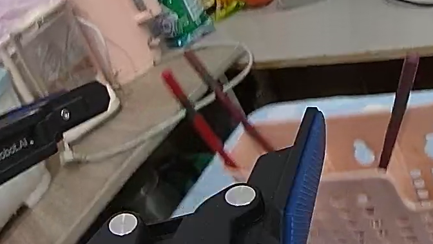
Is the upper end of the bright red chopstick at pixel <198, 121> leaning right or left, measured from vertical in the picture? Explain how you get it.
Ends: upper <163, 70>; lower <235, 170>
Result: left
